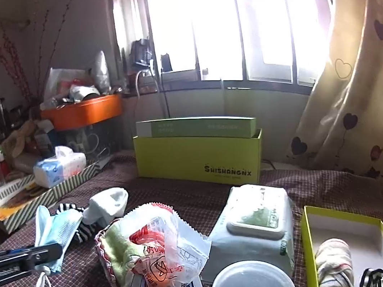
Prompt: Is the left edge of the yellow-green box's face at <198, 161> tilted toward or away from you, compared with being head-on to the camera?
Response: Away.

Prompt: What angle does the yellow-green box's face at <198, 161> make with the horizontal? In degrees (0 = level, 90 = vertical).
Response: 87°.

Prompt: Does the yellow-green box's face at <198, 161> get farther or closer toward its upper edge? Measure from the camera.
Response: Closer.

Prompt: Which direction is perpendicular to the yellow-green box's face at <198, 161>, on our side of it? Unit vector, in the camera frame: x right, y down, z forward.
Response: (-0.33, 0.23, -0.92)

